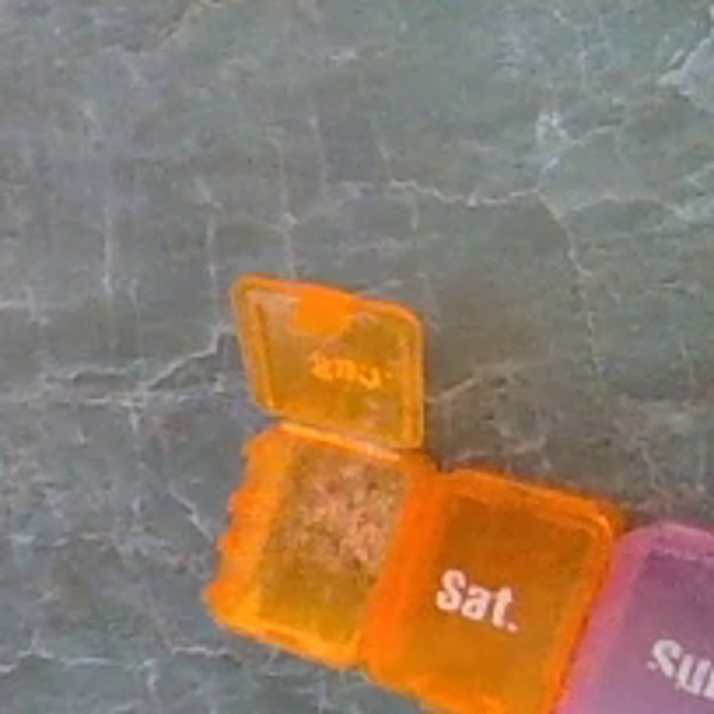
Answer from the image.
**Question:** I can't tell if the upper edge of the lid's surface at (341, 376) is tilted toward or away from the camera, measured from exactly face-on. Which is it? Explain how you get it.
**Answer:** Normal (right, down, forward): [-0.34, 0.79, -0.51]
Result: toward the camera

